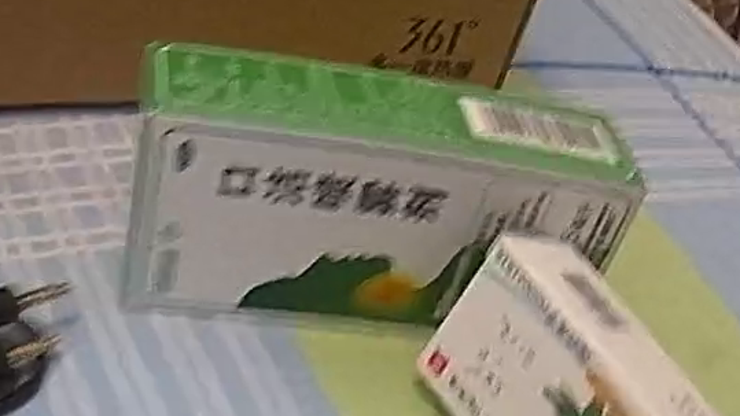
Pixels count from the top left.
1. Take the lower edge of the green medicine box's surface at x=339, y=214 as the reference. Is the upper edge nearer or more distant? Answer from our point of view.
Nearer.
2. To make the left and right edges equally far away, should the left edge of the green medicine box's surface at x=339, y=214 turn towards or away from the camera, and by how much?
Turn it 11 degrees away from the camera.
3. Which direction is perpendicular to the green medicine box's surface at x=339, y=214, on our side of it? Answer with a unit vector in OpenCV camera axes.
(0.17, 0.61, -0.77)
